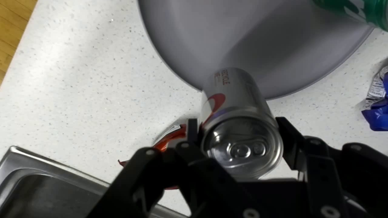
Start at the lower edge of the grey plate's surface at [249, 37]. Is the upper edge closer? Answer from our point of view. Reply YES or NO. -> YES
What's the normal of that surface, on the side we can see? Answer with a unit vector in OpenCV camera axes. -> (0.02, 0.56, -0.83)
